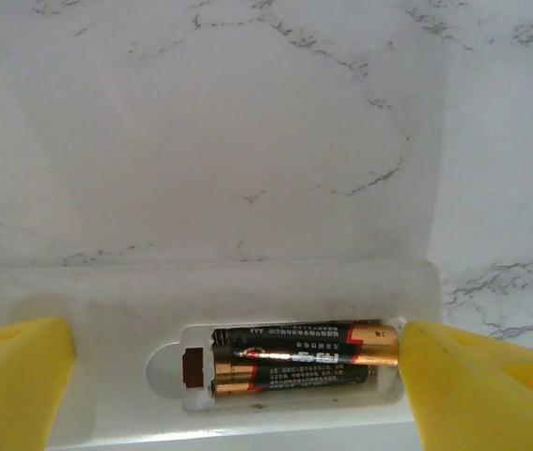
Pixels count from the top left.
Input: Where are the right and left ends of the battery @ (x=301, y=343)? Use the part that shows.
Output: (x=398, y=343) and (x=211, y=343)
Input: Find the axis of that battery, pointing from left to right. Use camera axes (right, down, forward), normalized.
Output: (1.00, -0.01, 0.07)
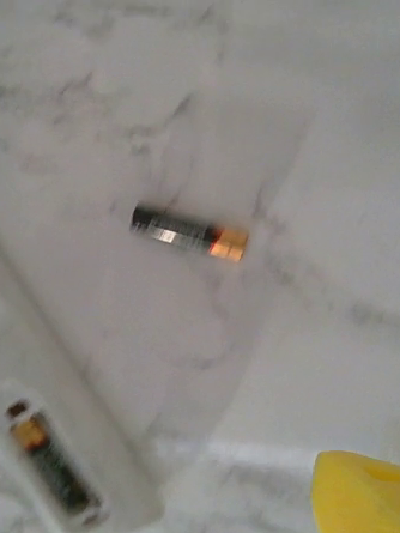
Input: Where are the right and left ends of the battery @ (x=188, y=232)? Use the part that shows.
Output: (x=245, y=248) and (x=132, y=217)
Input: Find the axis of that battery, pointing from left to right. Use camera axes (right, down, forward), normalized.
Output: (0.95, 0.28, -0.12)
